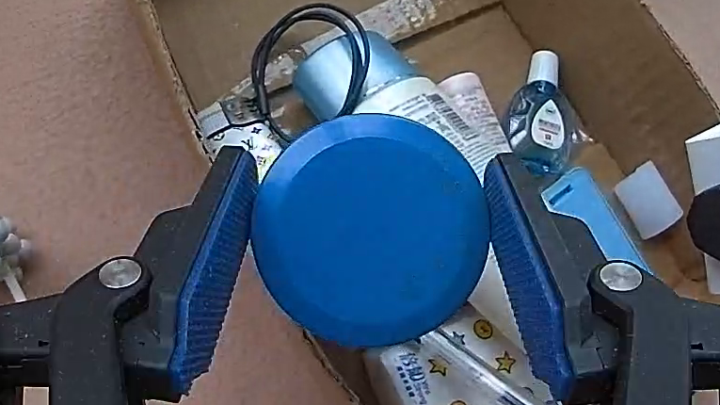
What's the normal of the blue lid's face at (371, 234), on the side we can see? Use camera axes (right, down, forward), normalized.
(0.08, 0.01, -1.00)
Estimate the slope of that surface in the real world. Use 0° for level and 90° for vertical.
18 degrees
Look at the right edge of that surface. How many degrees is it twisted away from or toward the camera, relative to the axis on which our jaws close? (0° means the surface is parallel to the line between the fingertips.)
away from the camera by 5 degrees
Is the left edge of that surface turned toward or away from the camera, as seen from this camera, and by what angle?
toward the camera by 5 degrees
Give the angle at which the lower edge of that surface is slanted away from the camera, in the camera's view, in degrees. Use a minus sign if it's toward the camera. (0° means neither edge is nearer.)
4
